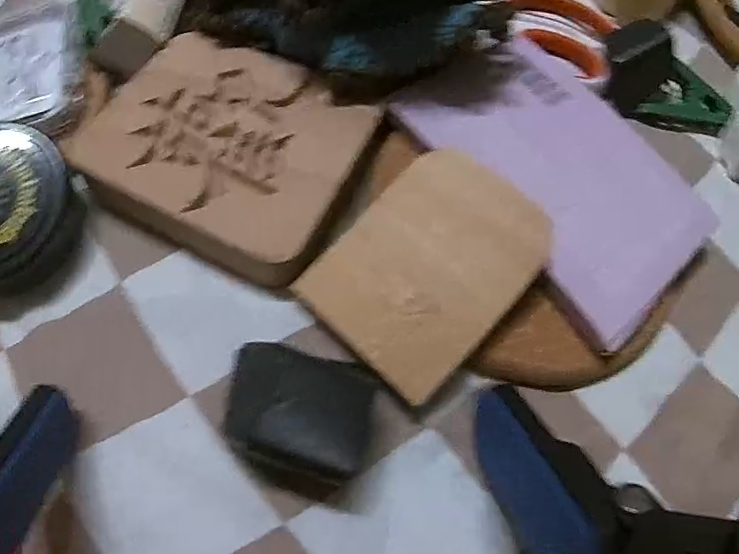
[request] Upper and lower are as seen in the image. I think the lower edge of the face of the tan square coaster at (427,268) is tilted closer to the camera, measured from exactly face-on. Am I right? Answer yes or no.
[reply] Yes.
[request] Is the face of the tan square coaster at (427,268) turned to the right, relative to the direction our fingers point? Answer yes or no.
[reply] No.
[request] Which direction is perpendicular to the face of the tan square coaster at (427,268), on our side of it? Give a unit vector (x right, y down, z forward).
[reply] x=-0.10, y=-0.32, z=-0.94
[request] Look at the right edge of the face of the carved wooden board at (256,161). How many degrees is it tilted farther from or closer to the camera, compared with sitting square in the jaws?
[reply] 3 degrees closer.
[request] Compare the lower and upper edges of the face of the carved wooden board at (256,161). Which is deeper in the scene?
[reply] Upper.
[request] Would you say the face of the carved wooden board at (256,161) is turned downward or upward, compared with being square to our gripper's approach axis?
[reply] Up.
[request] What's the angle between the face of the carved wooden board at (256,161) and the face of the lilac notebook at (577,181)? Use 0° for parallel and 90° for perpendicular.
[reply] 4 degrees.
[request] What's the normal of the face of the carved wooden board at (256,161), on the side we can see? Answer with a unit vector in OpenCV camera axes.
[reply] x=0.14, y=-0.41, z=-0.90
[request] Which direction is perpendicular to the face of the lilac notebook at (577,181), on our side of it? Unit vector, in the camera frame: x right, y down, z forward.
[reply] x=0.07, y=-0.45, z=-0.89
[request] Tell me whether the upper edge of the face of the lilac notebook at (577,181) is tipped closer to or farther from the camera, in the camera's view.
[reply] Farther.
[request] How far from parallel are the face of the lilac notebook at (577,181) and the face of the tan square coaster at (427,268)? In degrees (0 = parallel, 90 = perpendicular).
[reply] 12 degrees.
